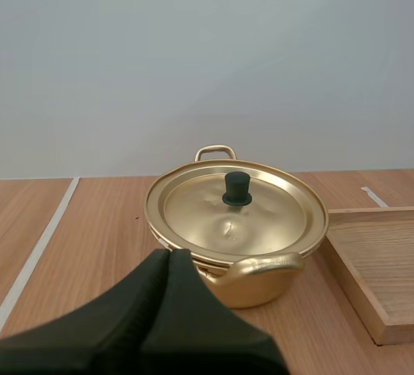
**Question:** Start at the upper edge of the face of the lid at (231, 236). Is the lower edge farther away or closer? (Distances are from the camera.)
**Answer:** Closer

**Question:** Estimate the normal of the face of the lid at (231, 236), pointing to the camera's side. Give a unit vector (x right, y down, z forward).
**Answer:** (0.03, -0.86, -0.51)

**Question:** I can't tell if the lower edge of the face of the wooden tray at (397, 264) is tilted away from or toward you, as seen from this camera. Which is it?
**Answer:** Toward

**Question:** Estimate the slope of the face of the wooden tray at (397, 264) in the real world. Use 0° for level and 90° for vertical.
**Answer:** 1°

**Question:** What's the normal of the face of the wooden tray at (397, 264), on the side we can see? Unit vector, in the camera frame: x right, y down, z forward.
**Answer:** (0.02, -0.86, -0.50)

